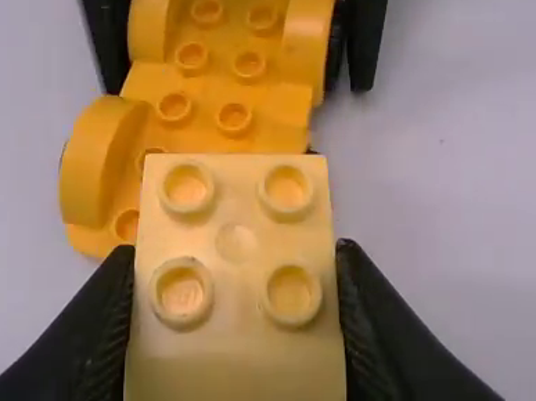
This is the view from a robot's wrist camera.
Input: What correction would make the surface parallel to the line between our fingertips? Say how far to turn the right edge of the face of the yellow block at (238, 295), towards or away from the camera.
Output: 0 degrees
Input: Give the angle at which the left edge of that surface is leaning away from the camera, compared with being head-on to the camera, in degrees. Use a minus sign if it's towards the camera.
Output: 0
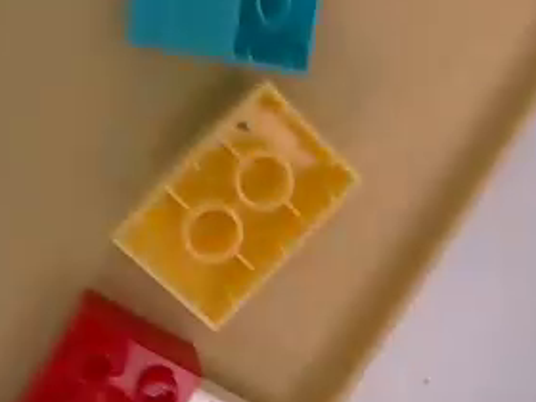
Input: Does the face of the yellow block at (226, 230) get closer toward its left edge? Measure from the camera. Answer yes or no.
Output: yes
